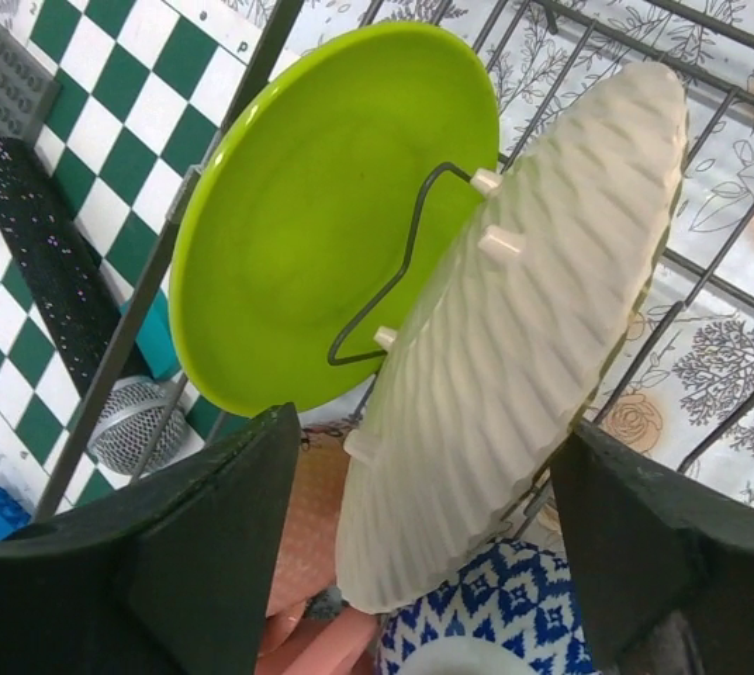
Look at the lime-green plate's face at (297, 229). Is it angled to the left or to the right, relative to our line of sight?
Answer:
to the right
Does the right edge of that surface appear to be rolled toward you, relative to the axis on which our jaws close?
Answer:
no
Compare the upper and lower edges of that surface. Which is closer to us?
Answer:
the upper edge
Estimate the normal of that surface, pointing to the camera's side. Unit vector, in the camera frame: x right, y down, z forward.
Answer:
x=0.64, y=0.54, z=-0.55
